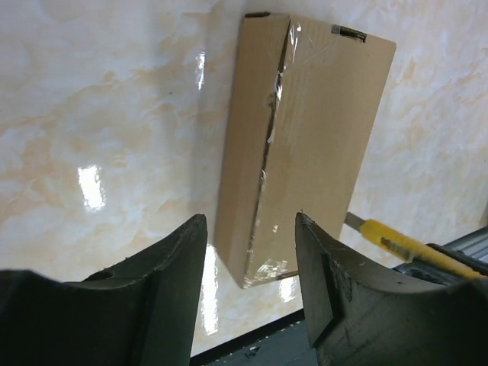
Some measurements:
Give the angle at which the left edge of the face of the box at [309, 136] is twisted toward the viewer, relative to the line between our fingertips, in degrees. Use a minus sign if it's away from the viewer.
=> 28
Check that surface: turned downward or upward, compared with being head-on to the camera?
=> downward
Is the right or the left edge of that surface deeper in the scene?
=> the right edge
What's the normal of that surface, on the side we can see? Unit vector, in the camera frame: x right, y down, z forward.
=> x=0.44, y=0.39, z=-0.81
